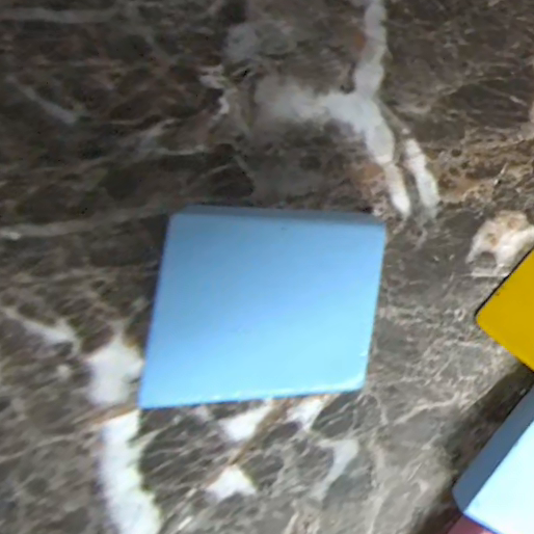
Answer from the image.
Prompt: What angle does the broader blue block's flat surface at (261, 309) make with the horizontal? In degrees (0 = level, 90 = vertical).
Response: 3 deg

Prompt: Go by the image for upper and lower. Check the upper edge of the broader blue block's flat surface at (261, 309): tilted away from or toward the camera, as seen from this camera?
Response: toward

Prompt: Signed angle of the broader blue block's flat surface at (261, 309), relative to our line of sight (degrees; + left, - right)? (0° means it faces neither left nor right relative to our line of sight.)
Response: 3

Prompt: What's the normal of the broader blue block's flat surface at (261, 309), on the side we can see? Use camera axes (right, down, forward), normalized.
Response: (-0.05, 0.12, -0.99)

